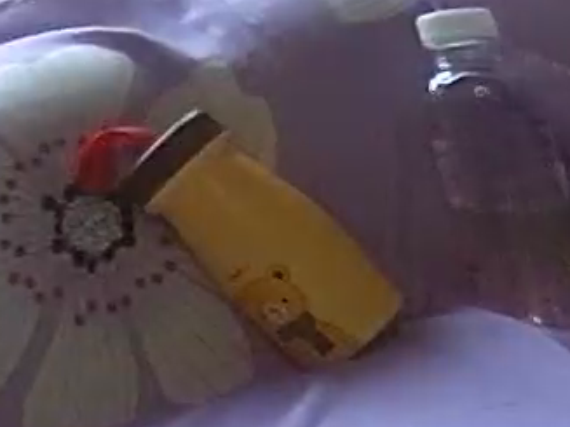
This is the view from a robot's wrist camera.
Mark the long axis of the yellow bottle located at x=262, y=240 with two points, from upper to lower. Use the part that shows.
x=155, y=139 and x=363, y=348
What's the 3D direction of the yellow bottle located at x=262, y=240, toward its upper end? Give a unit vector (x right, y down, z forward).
(-0.68, -0.73, 0.08)
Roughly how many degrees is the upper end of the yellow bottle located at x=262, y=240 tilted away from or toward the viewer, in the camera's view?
4 degrees away
